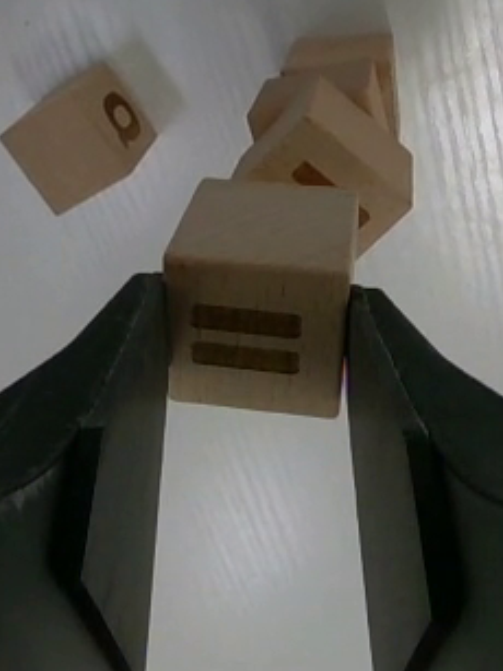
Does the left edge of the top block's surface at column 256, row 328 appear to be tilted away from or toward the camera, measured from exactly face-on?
away
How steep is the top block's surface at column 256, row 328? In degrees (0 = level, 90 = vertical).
1 deg
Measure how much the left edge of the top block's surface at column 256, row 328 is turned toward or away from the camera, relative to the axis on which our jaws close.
9 deg away
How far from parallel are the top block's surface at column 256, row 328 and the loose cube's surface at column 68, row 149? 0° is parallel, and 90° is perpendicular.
3 deg
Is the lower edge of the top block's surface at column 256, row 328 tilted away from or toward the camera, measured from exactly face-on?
away
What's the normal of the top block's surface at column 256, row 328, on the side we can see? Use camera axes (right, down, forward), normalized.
[-0.16, 0.57, -0.81]
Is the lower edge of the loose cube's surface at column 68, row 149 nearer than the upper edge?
no
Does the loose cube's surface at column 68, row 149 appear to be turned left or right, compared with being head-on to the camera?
left
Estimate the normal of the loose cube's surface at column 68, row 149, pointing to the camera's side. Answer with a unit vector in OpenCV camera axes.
[-0.14, 0.54, -0.83]
